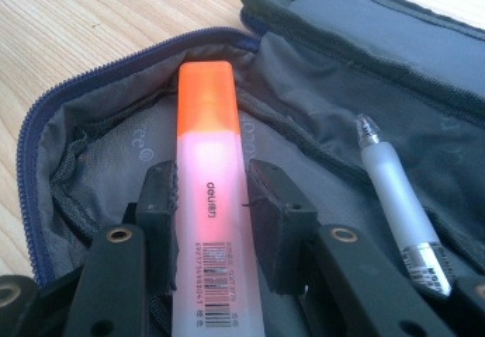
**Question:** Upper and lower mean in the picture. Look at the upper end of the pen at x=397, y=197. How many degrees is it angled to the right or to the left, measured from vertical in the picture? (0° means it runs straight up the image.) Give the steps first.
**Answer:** Ends: upper x=358, y=115; lower x=444, y=295
Result: to the left by 25°

